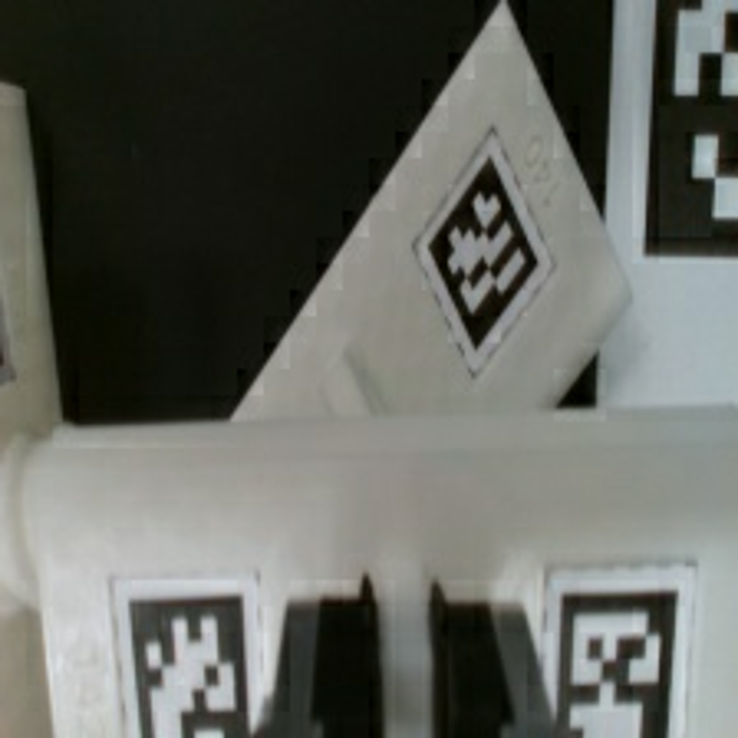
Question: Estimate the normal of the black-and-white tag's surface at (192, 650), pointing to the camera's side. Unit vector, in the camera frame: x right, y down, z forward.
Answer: (-0.05, 0.19, -0.98)

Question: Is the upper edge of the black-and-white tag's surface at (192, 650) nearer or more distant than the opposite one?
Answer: nearer

